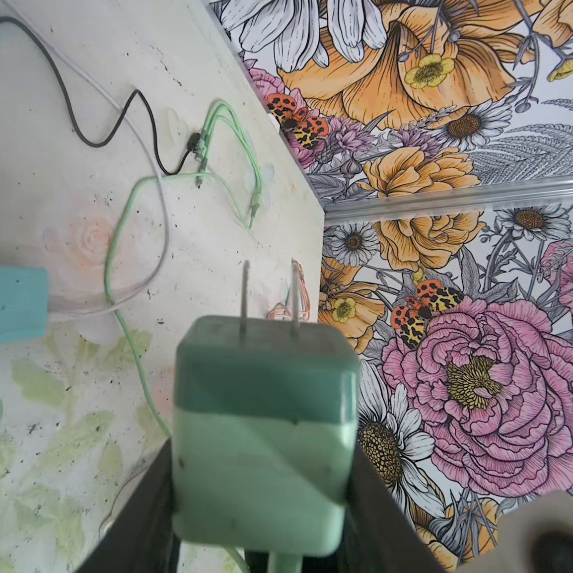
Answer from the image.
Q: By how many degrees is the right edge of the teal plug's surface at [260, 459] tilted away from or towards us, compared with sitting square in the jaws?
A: 0 deg
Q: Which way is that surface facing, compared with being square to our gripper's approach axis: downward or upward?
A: upward
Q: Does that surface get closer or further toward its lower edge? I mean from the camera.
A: further
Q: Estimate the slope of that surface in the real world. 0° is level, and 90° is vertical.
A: 62 deg
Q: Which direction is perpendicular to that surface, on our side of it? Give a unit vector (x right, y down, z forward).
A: x=0.10, y=0.18, z=-0.98
